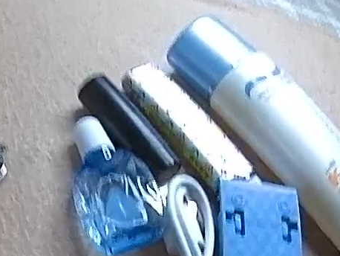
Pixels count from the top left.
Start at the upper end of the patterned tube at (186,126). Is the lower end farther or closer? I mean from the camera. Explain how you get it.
Ends: lower (238,188); upper (129,68)
Axis, upper to lower (right, down, forward): x=0.63, y=0.68, z=-0.36
Result: closer
